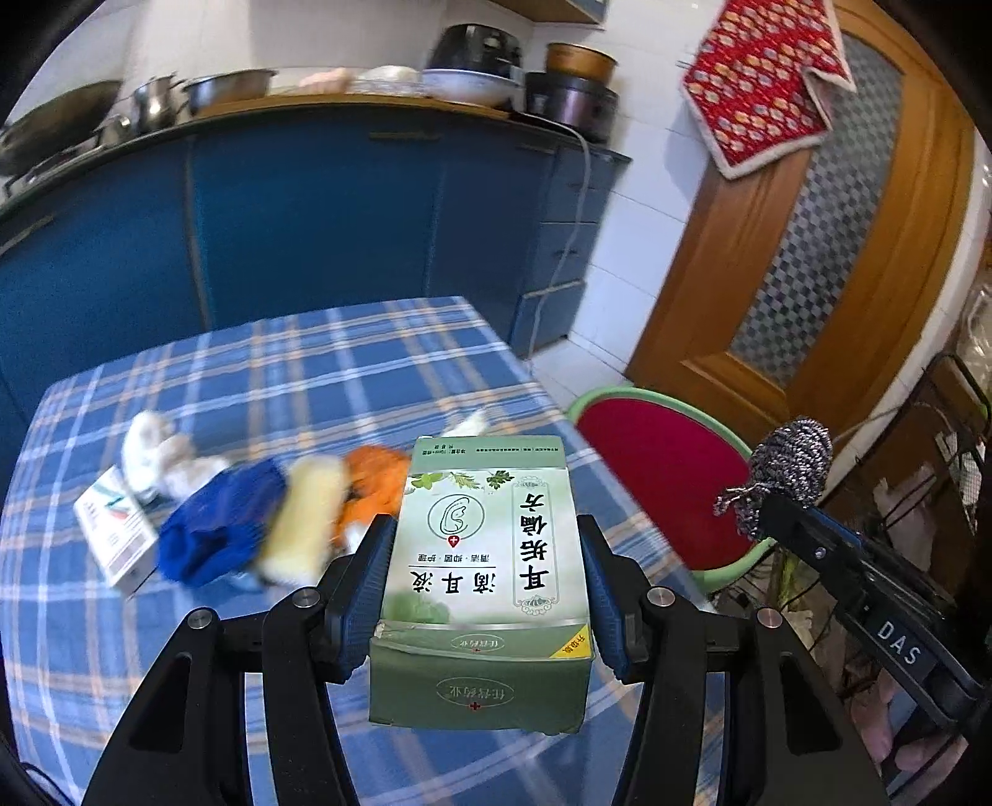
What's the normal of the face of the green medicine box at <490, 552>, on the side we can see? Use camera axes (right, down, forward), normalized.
x=-0.04, y=-0.82, z=-0.57

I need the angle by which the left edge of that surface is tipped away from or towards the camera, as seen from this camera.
Away by 3°

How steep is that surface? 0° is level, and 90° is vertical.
14°

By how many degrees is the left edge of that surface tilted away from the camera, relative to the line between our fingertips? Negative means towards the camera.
4

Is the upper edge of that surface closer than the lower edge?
No

